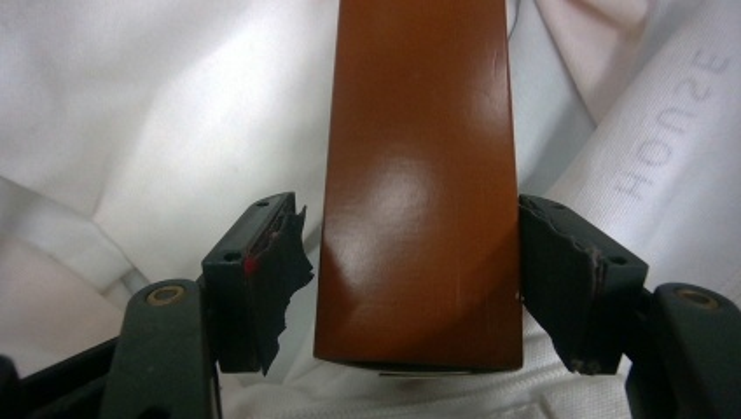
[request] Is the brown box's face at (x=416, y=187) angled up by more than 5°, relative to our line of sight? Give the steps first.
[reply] Normal (right, down, forward): x=-0.05, y=-0.25, z=-0.97
Result: yep
